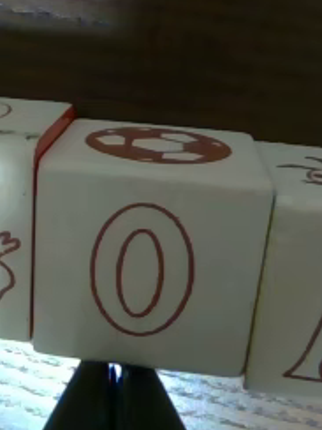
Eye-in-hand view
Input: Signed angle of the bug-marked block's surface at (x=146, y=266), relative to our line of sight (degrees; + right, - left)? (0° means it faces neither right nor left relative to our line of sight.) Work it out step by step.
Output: Normal (right, down, forward): x=-0.04, y=0.34, z=-0.94
Result: -4
